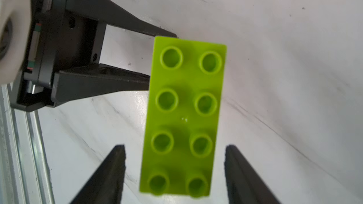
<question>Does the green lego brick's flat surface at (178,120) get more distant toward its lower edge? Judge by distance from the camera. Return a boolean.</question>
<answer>True</answer>
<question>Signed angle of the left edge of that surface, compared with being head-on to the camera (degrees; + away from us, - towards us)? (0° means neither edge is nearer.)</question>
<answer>-1</answer>
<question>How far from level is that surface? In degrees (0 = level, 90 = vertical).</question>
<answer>18 deg.</answer>
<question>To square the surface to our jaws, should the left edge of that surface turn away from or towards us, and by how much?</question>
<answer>0 deg.</answer>
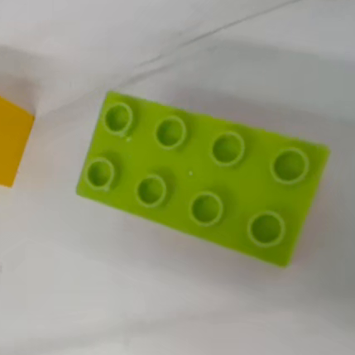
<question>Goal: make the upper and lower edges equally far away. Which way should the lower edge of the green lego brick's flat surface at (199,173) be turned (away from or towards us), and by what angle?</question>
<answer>Turn it 8 deg away from us.</answer>
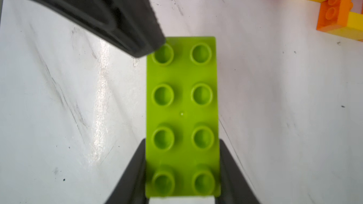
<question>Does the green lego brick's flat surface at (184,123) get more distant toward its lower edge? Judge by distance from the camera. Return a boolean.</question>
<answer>True</answer>
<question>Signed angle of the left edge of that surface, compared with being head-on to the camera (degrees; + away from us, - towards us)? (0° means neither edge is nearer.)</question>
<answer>2</answer>
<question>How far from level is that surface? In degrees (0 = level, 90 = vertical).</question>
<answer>2 deg.</answer>
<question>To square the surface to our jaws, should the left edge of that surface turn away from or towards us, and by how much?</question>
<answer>Turn it 2 deg towards us.</answer>
